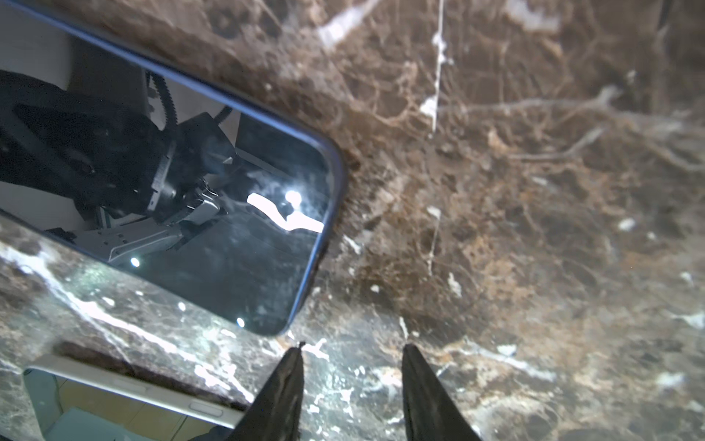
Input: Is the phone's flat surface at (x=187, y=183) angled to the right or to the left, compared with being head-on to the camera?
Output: To the left
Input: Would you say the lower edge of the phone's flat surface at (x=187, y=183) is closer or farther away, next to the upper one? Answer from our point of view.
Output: Farther away
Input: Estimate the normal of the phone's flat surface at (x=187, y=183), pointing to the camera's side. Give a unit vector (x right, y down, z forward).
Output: (-0.11, 0.38, -0.92)
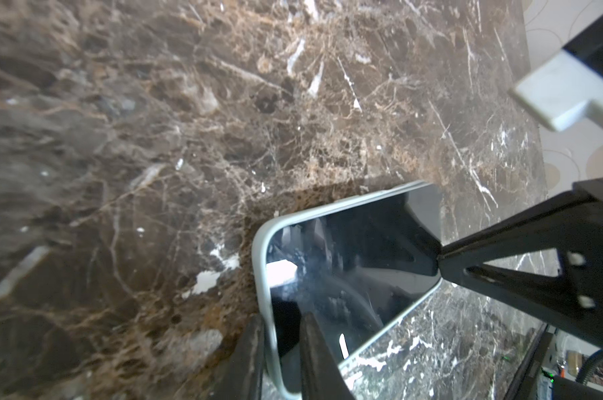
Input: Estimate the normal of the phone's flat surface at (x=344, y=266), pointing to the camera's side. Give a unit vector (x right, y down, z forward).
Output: (0.60, -0.05, -0.80)
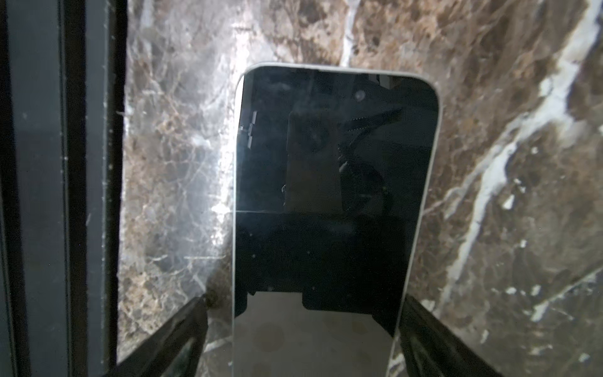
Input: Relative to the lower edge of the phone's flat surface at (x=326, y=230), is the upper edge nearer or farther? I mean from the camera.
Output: Nearer
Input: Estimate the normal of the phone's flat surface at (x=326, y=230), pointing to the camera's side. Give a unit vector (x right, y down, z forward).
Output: (-0.01, 0.22, -0.97)
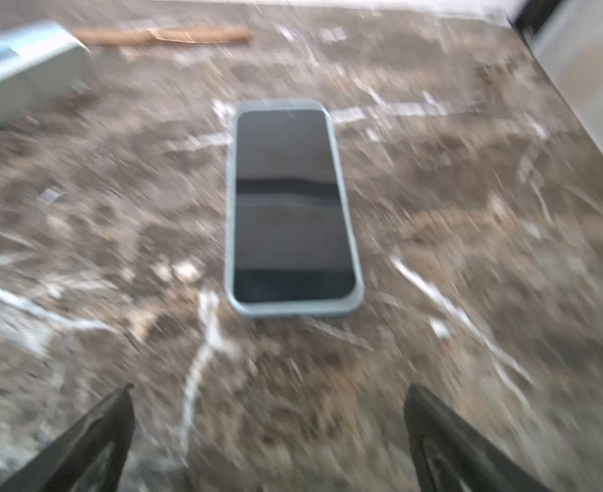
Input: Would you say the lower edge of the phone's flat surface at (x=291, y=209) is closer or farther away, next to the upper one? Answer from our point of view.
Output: Closer
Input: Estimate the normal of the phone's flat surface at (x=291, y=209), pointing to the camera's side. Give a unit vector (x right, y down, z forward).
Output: (0.13, -0.48, -0.87)
